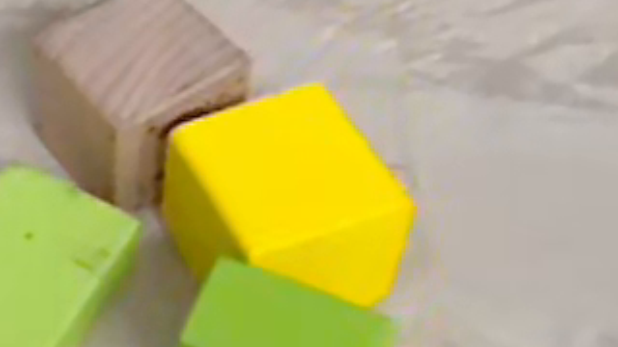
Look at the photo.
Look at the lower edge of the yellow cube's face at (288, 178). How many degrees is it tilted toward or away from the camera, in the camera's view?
36 degrees toward
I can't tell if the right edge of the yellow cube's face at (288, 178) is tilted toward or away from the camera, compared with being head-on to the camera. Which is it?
Away
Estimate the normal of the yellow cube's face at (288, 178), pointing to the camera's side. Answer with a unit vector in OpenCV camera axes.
[0.14, -0.59, -0.80]
